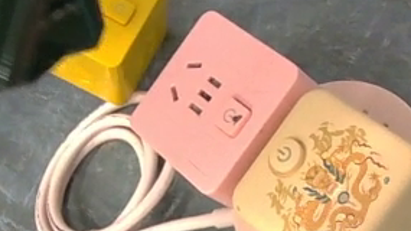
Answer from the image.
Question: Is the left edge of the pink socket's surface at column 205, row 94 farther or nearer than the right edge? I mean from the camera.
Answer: farther

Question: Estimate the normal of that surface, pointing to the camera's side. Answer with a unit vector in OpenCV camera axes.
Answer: (-0.57, -0.38, -0.72)

